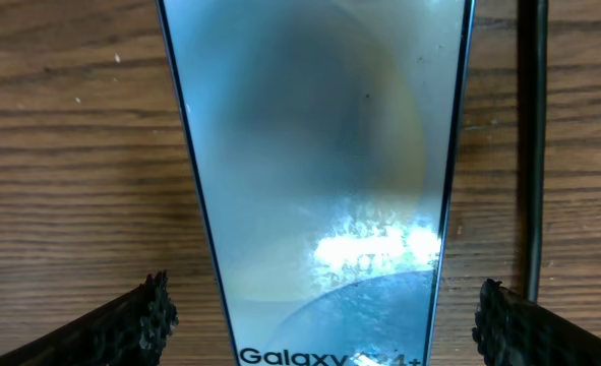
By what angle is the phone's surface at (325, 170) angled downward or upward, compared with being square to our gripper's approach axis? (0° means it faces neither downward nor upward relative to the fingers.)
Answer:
Up by 2°.
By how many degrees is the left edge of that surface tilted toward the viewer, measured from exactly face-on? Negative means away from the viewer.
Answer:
-4
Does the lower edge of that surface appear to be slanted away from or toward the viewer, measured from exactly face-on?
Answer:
Away.
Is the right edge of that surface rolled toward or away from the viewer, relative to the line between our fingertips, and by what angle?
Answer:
Toward by 4°.
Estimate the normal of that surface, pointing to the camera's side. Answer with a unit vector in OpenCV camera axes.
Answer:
(-0.14, 0.40, -0.90)
